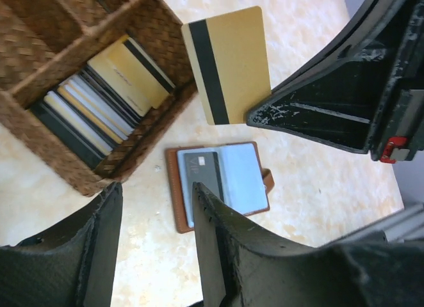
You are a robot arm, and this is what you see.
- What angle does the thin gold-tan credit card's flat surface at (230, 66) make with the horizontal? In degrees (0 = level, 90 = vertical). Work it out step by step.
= Normal (right, down, forward): [-0.22, 0.66, -0.72]
Up: [0.62, -0.18, -0.76]
Result: 73 degrees
